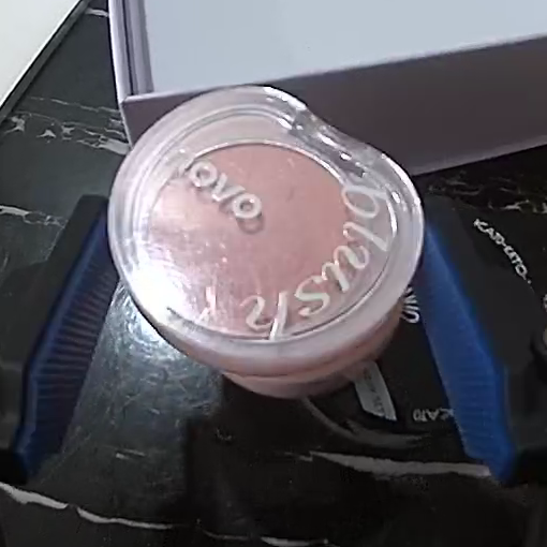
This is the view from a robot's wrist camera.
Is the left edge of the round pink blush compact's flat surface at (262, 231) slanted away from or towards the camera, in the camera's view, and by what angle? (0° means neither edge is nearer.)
1° towards the camera
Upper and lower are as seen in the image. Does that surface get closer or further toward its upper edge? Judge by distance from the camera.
Further
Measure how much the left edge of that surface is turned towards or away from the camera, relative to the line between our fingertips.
1° towards the camera
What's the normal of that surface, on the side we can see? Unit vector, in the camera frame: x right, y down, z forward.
[0.03, -0.37, -0.93]
